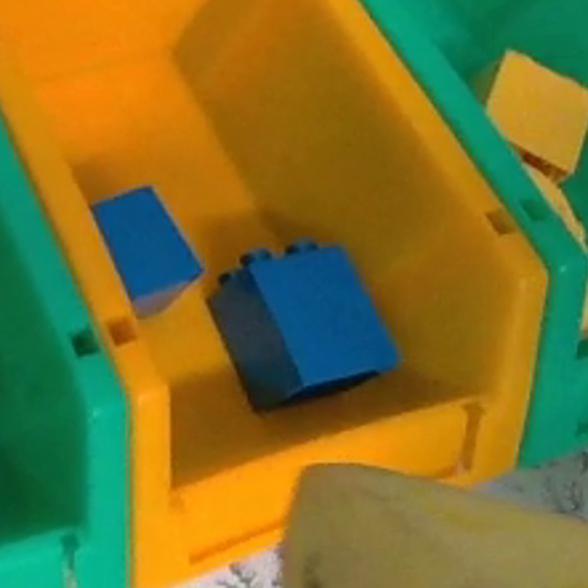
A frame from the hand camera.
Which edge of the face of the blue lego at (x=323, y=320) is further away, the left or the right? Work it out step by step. Normal (right, down, forward): [0.37, -0.35, -0.86]
Result: the right edge
